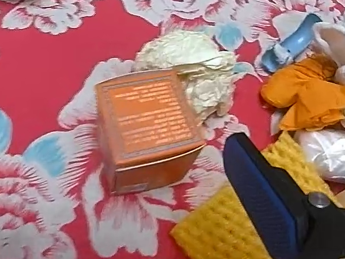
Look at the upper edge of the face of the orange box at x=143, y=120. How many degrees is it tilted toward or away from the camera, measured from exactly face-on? 31° away
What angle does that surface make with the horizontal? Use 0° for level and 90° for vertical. 2°
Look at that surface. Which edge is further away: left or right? right
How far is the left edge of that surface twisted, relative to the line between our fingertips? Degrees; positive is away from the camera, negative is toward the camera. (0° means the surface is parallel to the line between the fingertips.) 0
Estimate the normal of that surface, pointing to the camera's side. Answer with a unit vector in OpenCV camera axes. [0.20, -0.48, -0.85]
